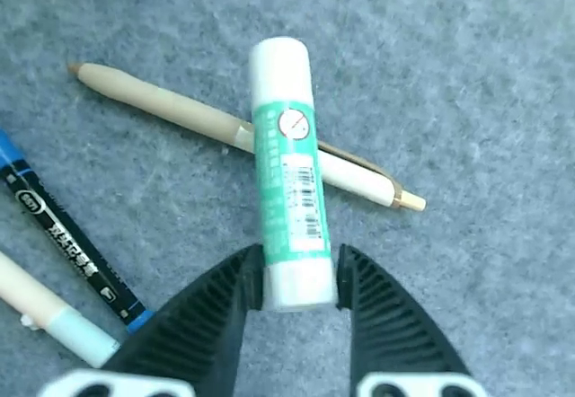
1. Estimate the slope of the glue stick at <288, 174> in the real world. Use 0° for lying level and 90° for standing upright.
14 degrees
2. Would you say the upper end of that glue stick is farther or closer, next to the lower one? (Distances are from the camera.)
farther
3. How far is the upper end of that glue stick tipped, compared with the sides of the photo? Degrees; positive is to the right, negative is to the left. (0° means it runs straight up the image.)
-6
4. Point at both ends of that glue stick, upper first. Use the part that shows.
<274, 37> and <302, 310>
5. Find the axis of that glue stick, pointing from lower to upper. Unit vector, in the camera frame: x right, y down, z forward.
[-0.10, -0.99, 0.11]
